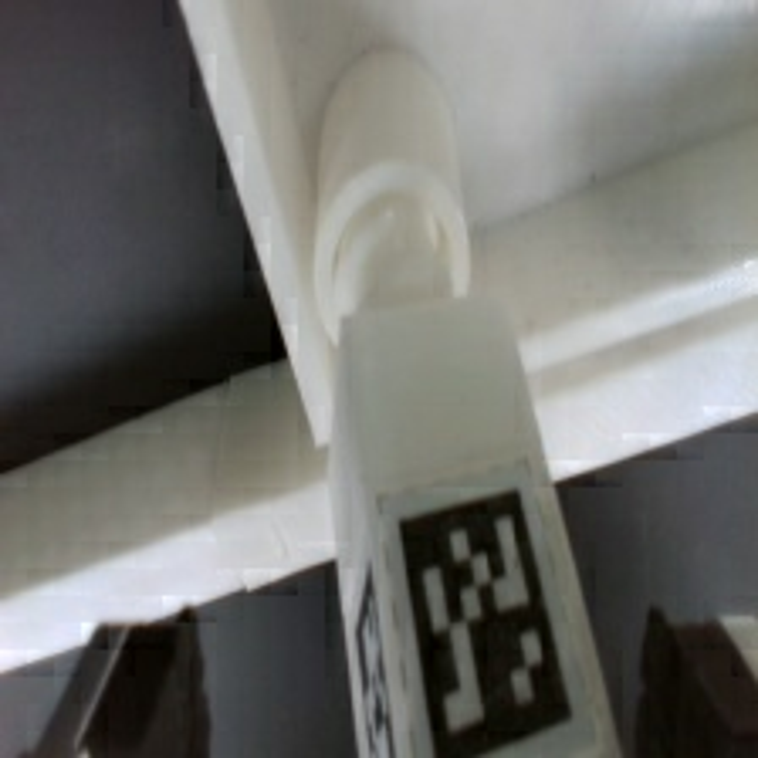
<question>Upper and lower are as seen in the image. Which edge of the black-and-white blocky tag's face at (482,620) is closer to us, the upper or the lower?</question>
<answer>Lower</answer>
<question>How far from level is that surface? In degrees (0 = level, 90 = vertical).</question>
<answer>79 deg</answer>
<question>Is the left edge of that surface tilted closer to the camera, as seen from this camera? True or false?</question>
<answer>True</answer>
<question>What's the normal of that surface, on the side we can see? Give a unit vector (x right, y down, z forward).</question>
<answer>(0.11, -0.53, -0.84)</answer>
